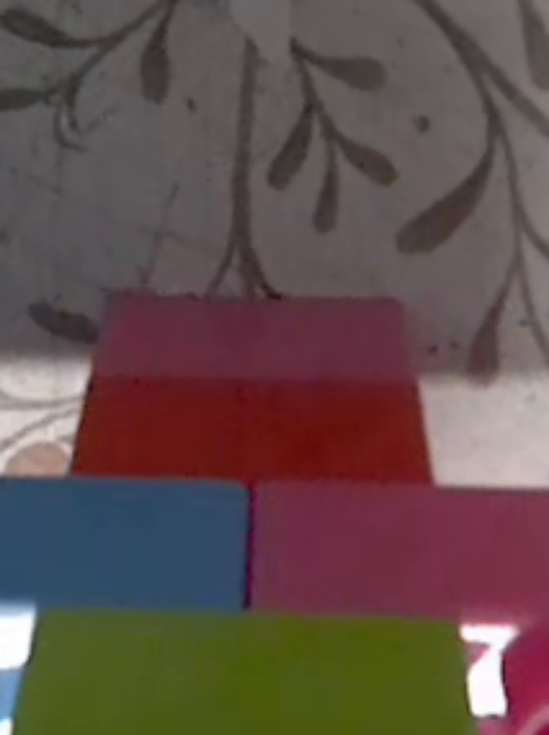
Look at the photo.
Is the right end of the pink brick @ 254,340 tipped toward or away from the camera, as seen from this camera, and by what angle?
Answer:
2° toward
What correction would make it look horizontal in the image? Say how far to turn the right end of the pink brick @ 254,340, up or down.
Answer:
Turn it 1° up
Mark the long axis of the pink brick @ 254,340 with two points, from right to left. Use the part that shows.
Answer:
416,343 and 92,337
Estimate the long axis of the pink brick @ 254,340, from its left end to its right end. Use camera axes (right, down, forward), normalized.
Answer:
[1.00, 0.02, -0.02]
